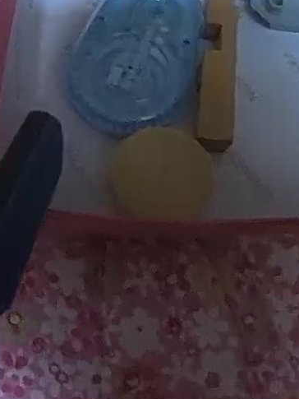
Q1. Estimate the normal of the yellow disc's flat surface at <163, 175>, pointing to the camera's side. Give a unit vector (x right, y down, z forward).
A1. x=0.03, y=-0.18, z=-0.98

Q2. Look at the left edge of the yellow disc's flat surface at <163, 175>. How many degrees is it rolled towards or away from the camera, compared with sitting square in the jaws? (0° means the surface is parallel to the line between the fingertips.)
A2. 5 deg towards

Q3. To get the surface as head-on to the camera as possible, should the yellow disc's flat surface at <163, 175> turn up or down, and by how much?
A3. turn it 13 deg down

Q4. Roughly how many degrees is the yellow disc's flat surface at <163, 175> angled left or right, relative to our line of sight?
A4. 4 deg right

